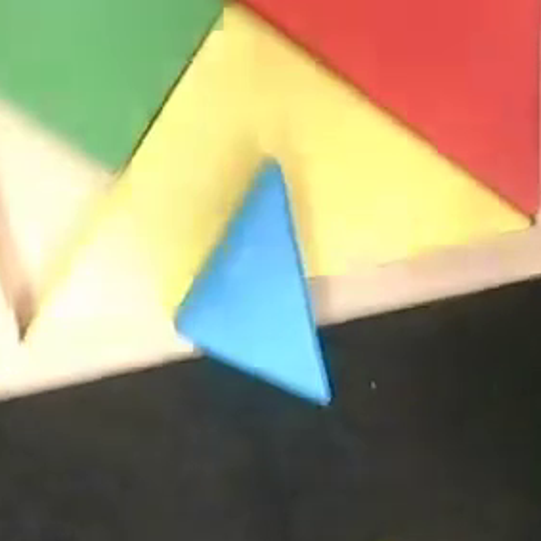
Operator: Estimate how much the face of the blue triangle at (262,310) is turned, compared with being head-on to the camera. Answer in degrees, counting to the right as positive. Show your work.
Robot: Normal (right, down, forward): [-0.06, 0.25, -0.97]
Result: -4
